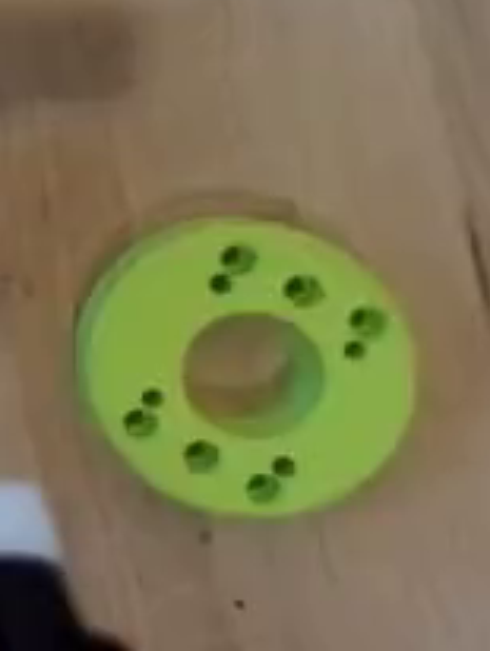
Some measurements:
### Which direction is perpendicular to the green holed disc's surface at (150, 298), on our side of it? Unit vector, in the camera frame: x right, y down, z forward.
(0.35, 0.21, -0.91)

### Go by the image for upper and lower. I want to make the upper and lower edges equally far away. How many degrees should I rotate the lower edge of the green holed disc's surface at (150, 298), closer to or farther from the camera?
Turn it 12° closer to the camera

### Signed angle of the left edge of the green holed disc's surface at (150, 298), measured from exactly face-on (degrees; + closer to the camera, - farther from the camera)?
18

